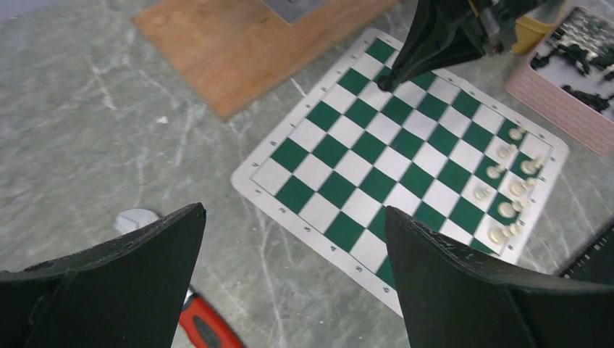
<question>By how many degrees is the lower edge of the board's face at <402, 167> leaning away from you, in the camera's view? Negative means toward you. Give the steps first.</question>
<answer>Normal (right, down, forward): (0.07, -0.36, -0.93)
Result: -24</answer>
